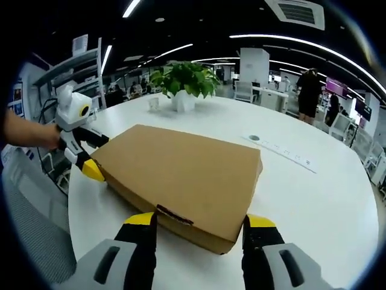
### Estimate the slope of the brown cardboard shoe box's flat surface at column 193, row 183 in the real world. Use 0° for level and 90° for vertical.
1 degree

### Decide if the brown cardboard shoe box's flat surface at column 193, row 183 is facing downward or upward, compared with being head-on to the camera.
Upward

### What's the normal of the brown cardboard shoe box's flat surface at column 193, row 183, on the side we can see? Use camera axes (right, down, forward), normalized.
x=-0.06, y=-0.85, z=-0.52

